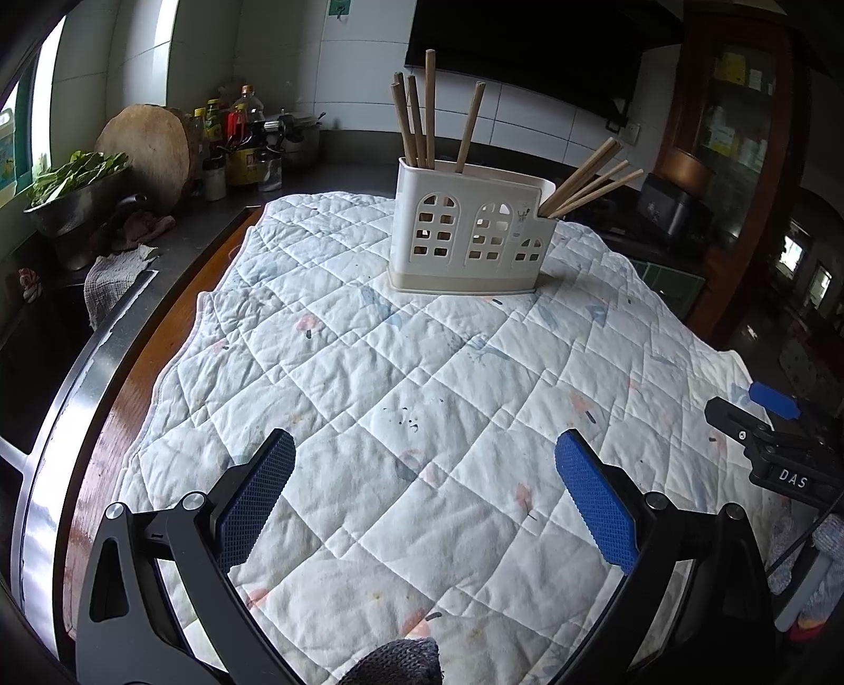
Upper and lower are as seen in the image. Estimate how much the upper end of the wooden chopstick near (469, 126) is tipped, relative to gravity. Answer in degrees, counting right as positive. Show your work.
Ends: upper (481, 81); lower (458, 173)
Axis, lower to upper (right, down, forward): x=0.13, y=-0.48, z=-0.87
Up: x=0.13, y=-0.74, z=-0.66
Result: 4
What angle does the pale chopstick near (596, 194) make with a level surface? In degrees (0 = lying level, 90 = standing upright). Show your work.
Ends: right (643, 171); left (549, 218)
Axis, left to right (right, down, forward): x=0.65, y=-0.27, z=-0.71
Up: x=0.13, y=-0.74, z=-0.66
Result: 49 degrees
